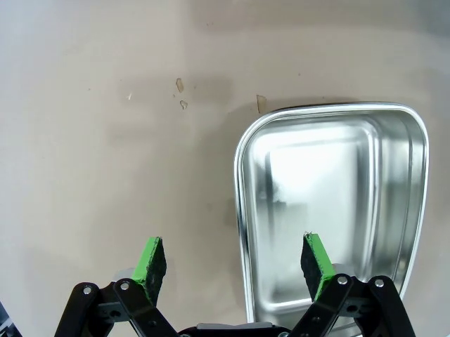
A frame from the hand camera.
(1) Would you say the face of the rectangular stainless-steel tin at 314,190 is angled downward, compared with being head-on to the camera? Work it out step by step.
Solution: Normal (right, down, forward): [-0.01, 0.21, -0.98]
Result: Yep.
